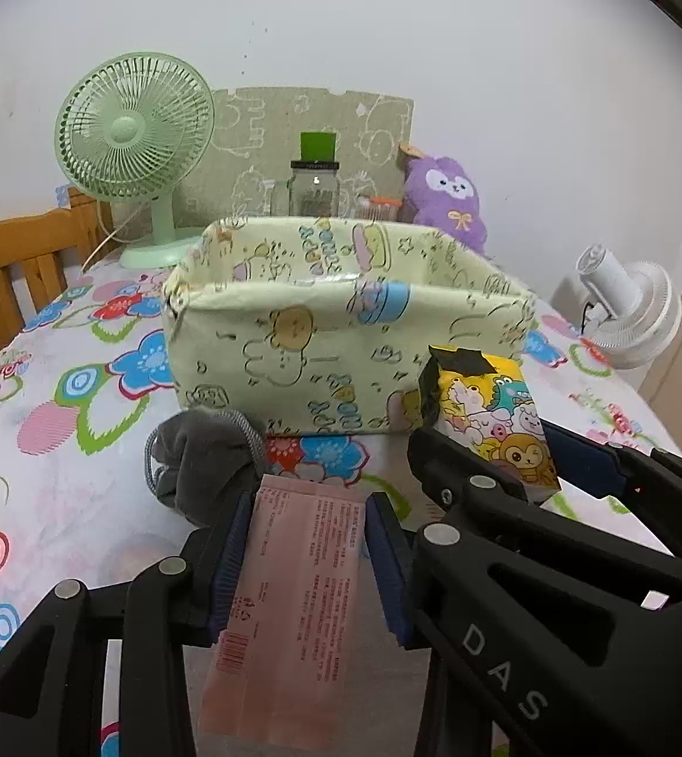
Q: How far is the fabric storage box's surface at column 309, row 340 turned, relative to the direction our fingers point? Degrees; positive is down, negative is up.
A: 28
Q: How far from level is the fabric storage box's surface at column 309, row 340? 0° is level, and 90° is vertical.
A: 89°
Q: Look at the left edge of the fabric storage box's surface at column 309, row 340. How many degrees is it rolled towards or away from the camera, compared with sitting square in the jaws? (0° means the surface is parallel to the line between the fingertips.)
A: towards by 6°
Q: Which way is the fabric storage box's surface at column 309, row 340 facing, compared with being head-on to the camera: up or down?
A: down
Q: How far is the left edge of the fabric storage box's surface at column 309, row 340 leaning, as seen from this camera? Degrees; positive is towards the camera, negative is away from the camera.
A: 8
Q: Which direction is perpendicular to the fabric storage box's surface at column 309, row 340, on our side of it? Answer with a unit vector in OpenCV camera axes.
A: x=0.18, y=0.62, z=-0.77
